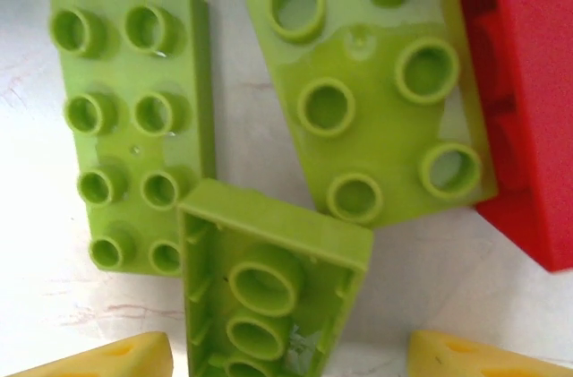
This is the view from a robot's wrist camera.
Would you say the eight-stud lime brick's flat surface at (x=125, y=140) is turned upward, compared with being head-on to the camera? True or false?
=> False
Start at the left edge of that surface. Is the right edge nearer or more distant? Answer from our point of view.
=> Nearer
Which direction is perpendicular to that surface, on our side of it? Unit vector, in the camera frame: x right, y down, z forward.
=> (-0.17, 0.23, -0.96)
